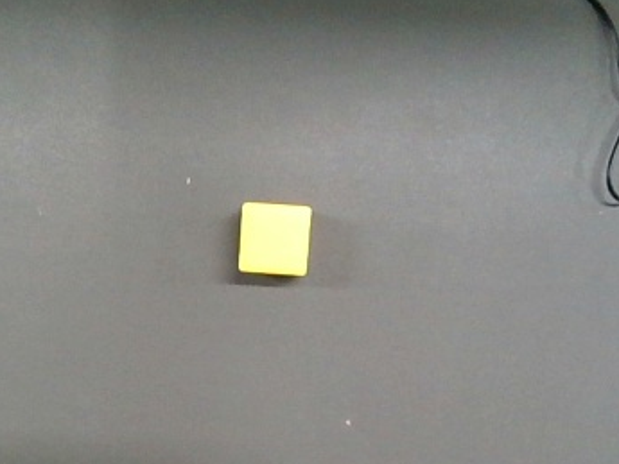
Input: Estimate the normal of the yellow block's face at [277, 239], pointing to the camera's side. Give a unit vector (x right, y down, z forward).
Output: [0.10, -0.02, -0.99]
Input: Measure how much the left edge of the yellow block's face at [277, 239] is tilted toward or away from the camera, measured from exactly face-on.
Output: 3° toward
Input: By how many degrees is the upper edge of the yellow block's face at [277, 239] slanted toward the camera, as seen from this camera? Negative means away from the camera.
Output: -1
